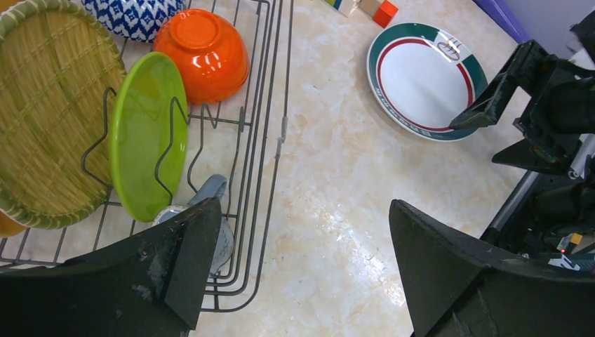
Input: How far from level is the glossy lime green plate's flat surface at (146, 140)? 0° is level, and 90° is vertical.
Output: 81 deg
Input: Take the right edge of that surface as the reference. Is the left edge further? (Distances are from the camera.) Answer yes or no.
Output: no
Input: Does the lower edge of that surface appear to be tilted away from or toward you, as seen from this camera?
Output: away from me
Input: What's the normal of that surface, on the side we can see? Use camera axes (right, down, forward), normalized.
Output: (1.00, 0.09, 0.01)
